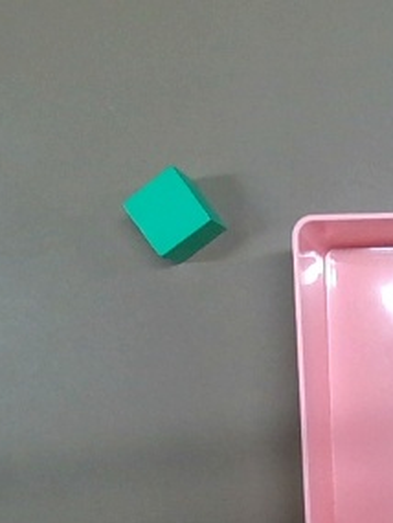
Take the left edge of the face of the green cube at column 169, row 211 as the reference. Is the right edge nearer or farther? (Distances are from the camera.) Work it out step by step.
Normal (right, down, forward): [-0.28, -0.04, -0.96]
Result: Nearer.
